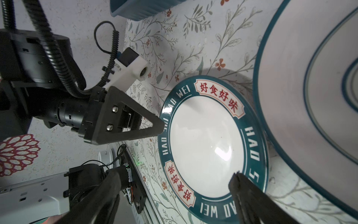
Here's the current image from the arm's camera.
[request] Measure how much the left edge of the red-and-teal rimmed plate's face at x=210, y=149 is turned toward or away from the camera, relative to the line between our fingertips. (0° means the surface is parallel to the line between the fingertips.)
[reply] Away by 50 degrees.
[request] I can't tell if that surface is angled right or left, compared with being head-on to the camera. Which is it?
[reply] Left.
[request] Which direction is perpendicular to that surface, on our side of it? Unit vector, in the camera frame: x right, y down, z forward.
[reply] x=-0.75, y=0.02, z=-0.66
